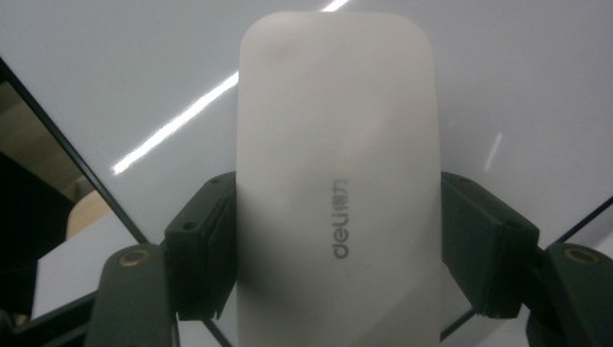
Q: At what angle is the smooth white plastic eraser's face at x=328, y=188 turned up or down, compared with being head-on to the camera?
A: up by 1 deg
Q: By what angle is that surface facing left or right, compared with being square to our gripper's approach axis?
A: right by 1 deg
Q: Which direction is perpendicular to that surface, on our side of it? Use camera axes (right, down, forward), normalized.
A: [0.02, -0.06, -1.00]
